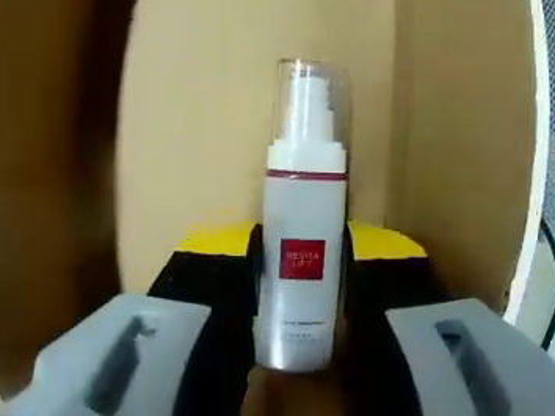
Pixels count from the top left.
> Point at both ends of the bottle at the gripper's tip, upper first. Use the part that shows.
(308,60) and (297,371)
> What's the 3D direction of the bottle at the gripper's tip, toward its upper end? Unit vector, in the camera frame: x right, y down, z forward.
(0.05, -1.00, -0.03)
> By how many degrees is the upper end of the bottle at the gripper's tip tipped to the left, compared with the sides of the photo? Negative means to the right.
-2
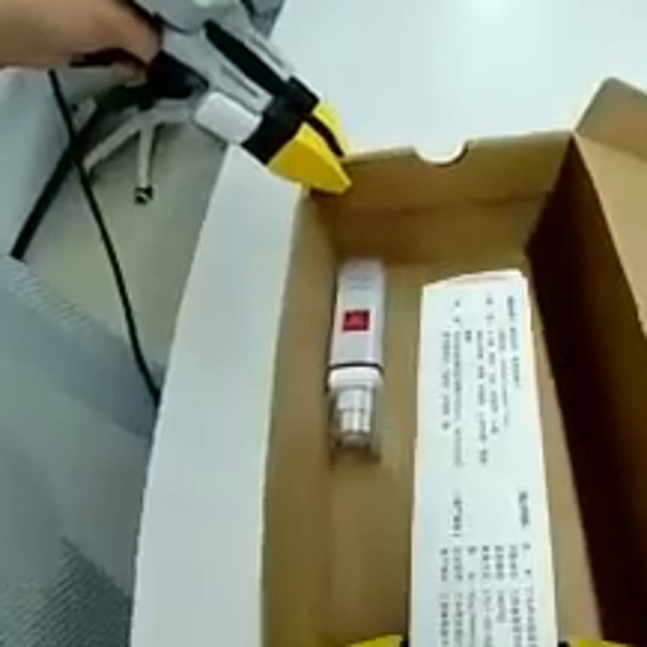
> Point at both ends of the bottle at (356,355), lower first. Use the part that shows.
(352,450) and (361,260)
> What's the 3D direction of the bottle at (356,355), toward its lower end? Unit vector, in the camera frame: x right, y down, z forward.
(-0.07, 0.82, -0.57)
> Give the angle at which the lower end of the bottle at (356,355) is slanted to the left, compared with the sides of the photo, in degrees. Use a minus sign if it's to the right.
3
